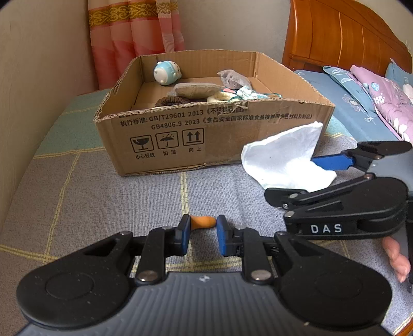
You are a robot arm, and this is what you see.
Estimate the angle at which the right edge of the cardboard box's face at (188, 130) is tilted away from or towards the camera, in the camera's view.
7° away from the camera.
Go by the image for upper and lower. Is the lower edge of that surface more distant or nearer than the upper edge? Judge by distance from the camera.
More distant.
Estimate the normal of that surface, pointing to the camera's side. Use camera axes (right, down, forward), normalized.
[0.17, 0.72, -0.67]
